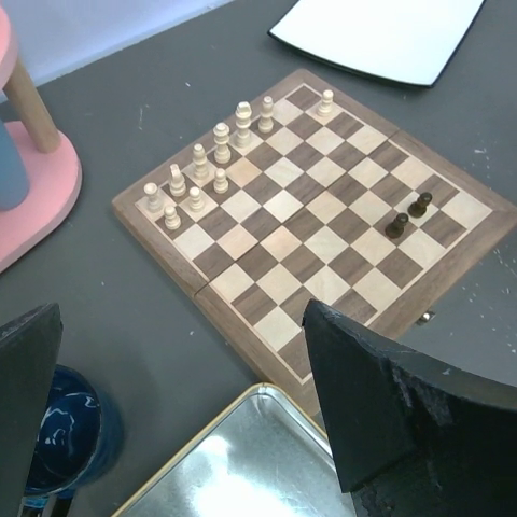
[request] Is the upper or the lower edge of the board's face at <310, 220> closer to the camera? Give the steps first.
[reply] Normal (right, down, forward): (0.05, -0.44, -0.90)
Result: lower
